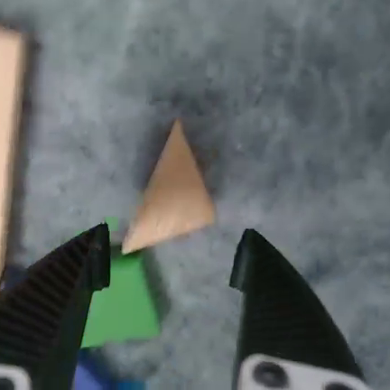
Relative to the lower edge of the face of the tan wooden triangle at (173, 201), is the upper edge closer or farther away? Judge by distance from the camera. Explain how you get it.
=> Normal (right, down, forward): x=0.02, y=0.42, z=-0.91
Result: closer
